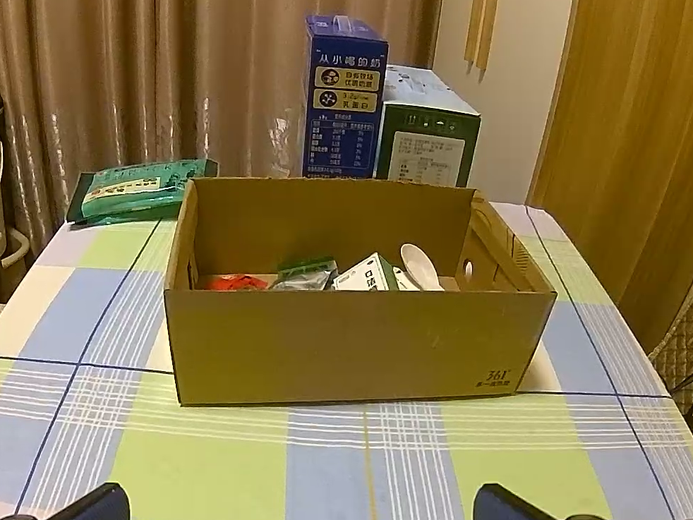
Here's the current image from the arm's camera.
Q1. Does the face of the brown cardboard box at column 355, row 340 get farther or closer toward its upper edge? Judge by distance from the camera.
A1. closer

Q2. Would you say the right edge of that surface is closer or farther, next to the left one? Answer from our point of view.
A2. farther

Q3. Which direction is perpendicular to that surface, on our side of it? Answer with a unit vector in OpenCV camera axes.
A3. x=0.16, y=0.54, z=-0.83

